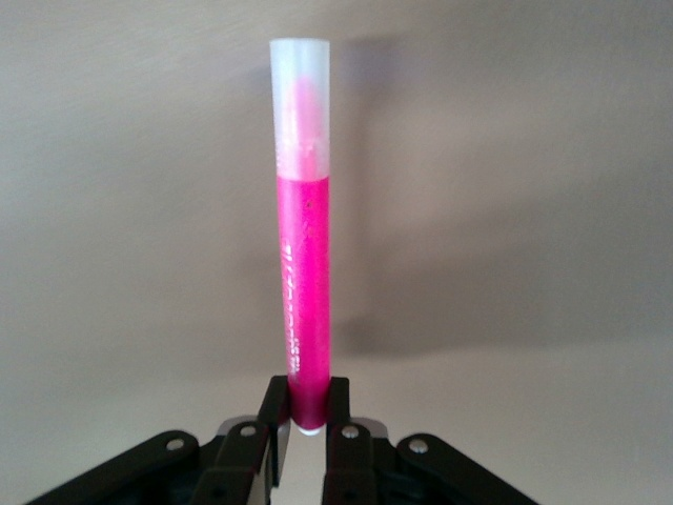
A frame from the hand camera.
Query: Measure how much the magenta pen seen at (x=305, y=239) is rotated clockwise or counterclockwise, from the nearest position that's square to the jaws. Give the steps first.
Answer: Ends: lower (x=312, y=434); upper (x=298, y=39)
Axis, upper to lower (right, down, forward): [0.00, 0.92, 0.38]
Fingers: [0.00, -0.11, 0.99]
Result: 0°
